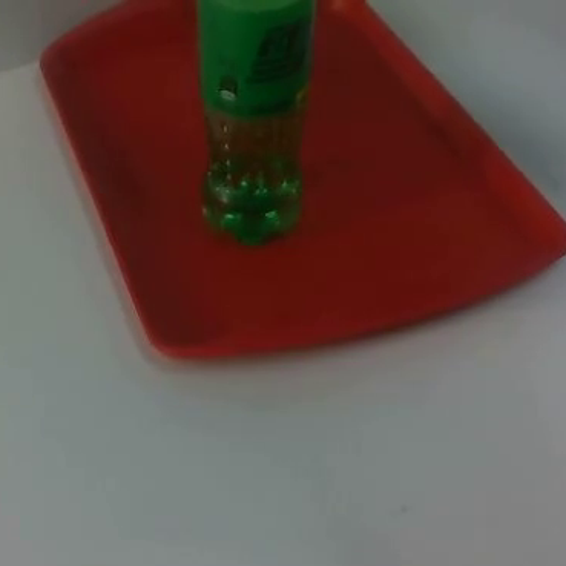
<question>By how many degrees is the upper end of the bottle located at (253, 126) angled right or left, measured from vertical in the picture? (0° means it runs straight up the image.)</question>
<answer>3° right</answer>
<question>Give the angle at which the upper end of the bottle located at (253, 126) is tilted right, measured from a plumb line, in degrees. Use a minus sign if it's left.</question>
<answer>2</answer>
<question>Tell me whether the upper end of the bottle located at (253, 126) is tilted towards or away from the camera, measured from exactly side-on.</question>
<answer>Towards the camera</answer>
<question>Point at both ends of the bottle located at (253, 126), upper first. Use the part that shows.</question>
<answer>(260, 0) and (246, 243)</answer>
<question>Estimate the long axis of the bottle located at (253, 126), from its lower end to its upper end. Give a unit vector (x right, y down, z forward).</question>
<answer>[0.06, -0.61, -0.79]</answer>
